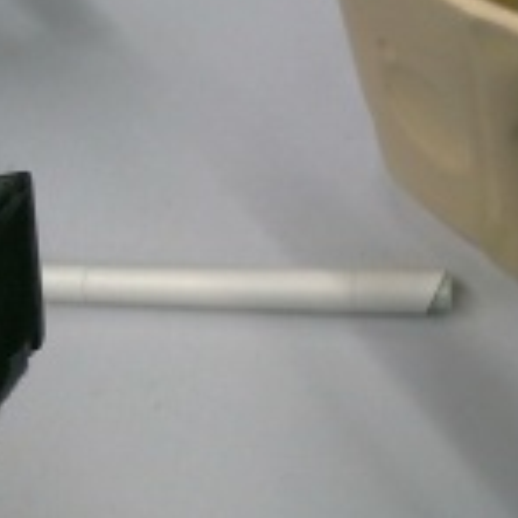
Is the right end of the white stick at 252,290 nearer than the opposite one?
yes

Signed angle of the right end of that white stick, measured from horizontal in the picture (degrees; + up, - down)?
-1

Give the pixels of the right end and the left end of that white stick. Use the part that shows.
453,294 and 42,284

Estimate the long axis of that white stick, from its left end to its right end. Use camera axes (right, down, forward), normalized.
x=0.93, y=0.02, z=-0.36

